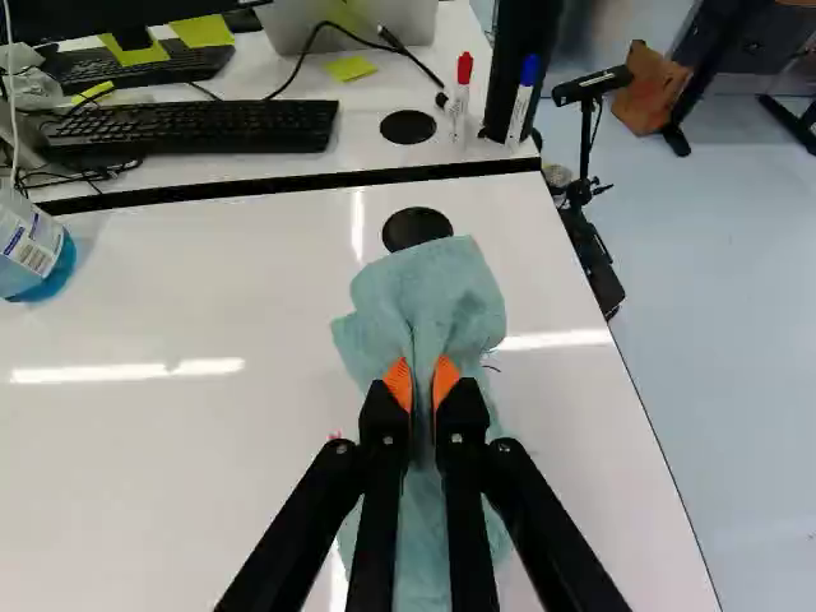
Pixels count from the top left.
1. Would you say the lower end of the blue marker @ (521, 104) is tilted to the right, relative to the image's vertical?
no
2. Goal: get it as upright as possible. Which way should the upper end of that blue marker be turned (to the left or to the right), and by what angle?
0 degrees
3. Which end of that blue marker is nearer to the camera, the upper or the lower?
the upper end
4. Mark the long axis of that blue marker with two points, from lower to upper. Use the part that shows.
(510, 147) and (534, 55)
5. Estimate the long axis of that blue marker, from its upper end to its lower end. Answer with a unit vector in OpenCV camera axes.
x=0.04, y=0.50, z=0.87
